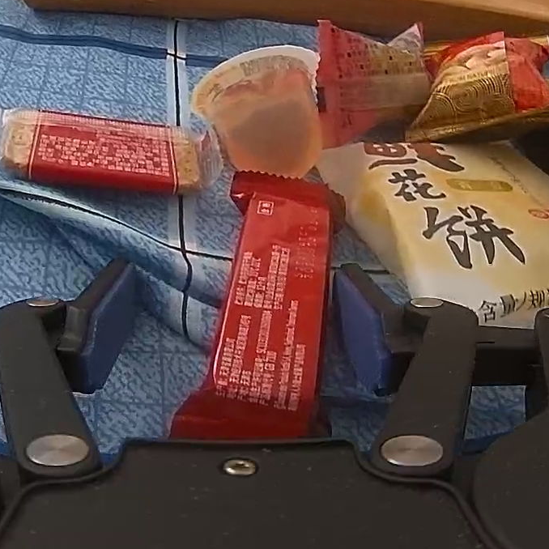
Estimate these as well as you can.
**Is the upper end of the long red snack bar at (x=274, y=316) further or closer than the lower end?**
further

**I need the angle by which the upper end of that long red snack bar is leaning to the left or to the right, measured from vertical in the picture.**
8 deg right

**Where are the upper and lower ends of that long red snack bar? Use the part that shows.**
(x=293, y=175) and (x=254, y=455)

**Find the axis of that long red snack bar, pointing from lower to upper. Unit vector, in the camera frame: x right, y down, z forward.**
[0.11, -0.81, 0.58]

